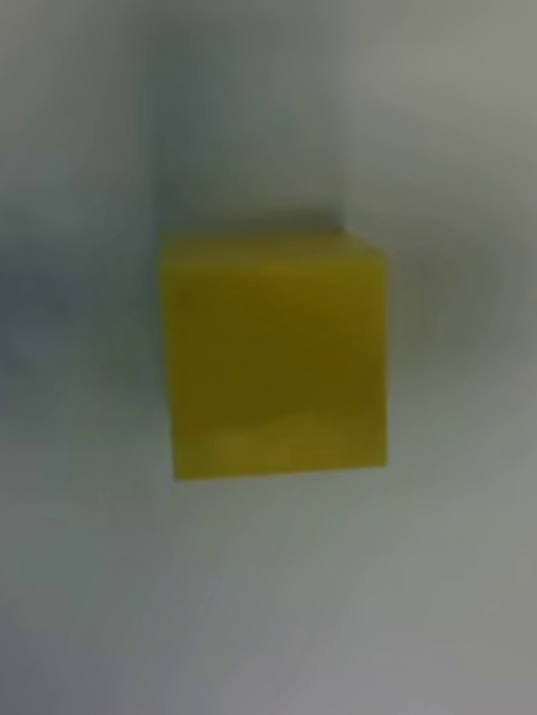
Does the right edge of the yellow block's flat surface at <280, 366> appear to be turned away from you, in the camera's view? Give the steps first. Normal (right, down, forward): x=0.13, y=0.26, z=-0.96
Result: yes
